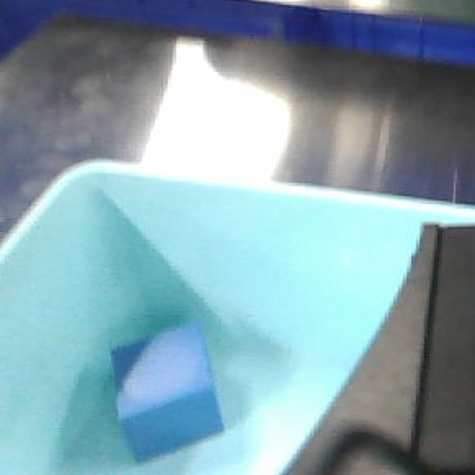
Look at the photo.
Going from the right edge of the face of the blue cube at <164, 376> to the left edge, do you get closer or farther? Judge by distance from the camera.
farther
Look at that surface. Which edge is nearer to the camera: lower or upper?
the lower edge
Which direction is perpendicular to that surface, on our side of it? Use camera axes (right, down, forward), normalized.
x=-0.16, y=-0.68, z=-0.72
